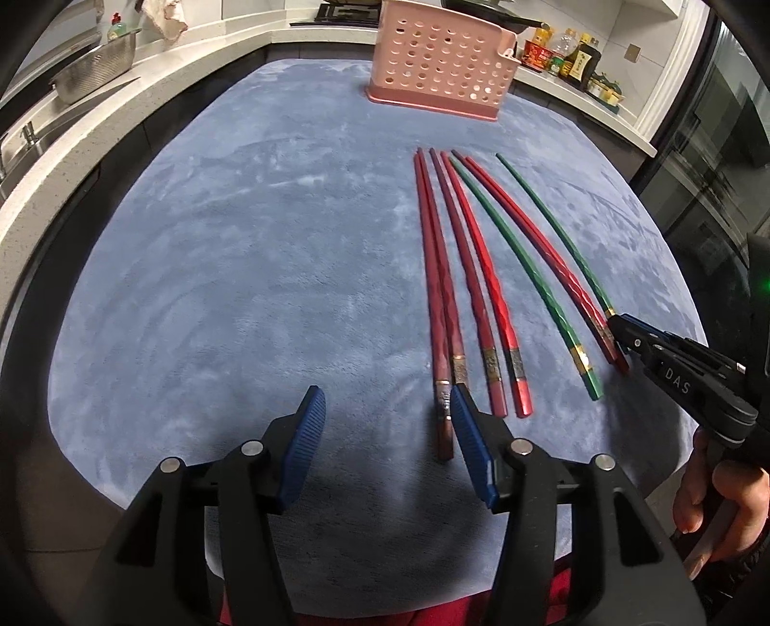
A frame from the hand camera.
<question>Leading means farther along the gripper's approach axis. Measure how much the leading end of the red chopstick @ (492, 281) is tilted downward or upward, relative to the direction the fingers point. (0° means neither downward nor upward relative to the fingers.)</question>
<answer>Upward by 46 deg</answer>
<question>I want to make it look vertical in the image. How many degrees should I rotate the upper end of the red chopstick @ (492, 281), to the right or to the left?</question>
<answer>Turn it to the right by 18 deg</answer>
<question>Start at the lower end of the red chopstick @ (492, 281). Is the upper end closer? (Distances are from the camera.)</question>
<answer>No</answer>
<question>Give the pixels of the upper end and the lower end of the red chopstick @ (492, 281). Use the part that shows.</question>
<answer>(442, 151) and (526, 416)</answer>
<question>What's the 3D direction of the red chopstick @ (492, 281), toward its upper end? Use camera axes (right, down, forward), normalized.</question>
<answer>(-0.09, -0.88, 0.47)</answer>
